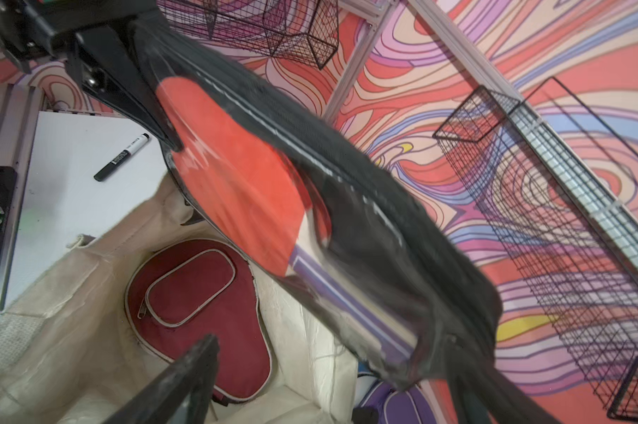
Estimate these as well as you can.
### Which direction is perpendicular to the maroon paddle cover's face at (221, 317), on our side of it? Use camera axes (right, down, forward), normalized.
[0.48, -0.45, -0.75]

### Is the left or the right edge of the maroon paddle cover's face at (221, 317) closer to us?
The left edge

